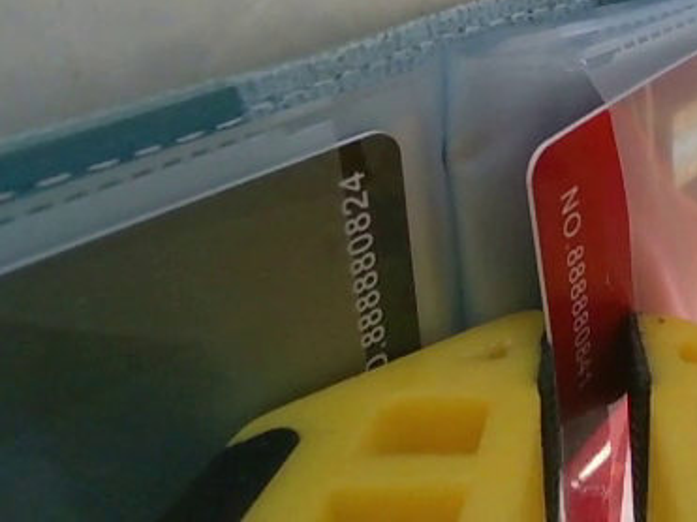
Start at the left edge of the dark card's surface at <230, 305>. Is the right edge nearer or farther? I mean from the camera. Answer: Farther
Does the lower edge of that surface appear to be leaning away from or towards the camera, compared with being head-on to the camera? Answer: Away from the camera
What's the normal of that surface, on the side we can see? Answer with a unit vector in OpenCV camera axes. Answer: x=0.32, y=0.44, z=-0.84
